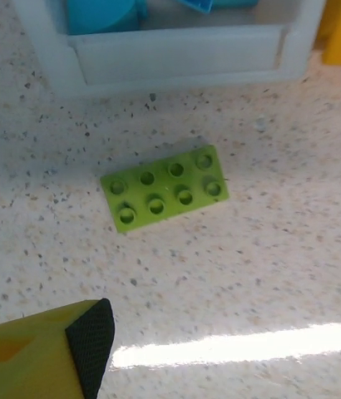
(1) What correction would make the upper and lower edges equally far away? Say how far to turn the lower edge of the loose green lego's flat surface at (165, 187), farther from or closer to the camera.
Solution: 0 degrees
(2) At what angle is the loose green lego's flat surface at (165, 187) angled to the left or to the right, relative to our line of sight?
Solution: 0 degrees
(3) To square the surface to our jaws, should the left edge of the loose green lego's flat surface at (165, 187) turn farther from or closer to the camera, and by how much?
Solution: turn it 12 degrees farther from the camera
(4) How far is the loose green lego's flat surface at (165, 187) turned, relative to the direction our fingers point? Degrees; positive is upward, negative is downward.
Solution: 25
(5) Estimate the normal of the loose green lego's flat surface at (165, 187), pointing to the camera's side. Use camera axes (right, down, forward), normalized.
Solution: (0.02, 0.04, -1.00)
